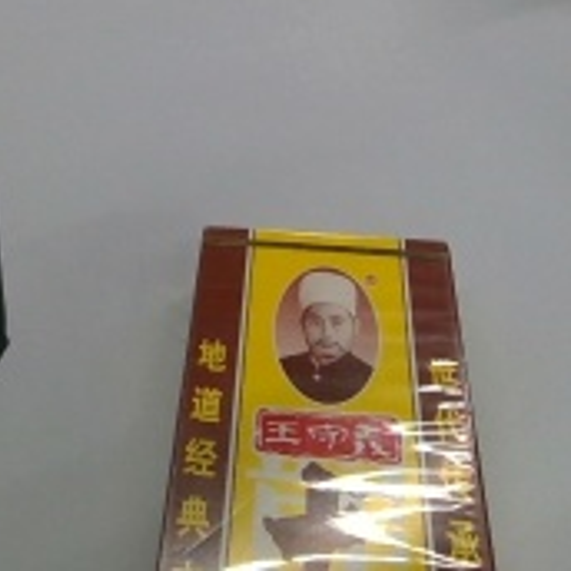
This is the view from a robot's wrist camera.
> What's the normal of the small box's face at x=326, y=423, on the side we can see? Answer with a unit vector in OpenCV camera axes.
(0.08, -0.56, -0.82)
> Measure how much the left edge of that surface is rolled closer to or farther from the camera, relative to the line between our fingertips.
0 degrees
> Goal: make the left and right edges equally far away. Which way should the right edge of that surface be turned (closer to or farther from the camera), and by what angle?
turn it closer to the camera by 8 degrees
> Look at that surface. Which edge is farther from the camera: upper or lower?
upper
